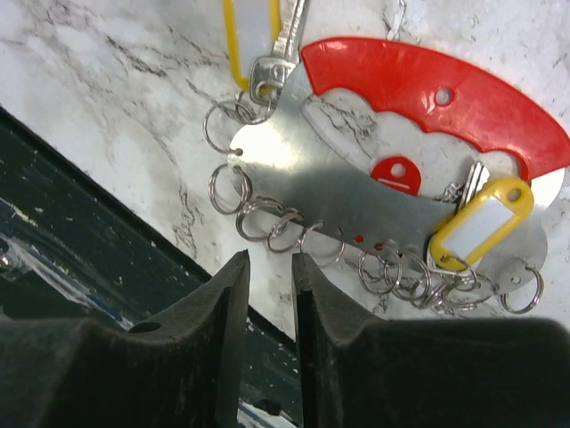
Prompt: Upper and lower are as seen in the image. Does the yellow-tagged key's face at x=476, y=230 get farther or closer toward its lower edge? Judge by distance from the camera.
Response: Farther

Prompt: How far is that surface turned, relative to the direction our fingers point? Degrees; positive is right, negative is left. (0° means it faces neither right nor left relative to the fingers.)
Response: -13

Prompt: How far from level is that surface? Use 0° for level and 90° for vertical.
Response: 1 deg

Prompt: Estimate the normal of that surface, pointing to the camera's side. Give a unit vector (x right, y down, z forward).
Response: [-0.19, 0.37, -0.91]

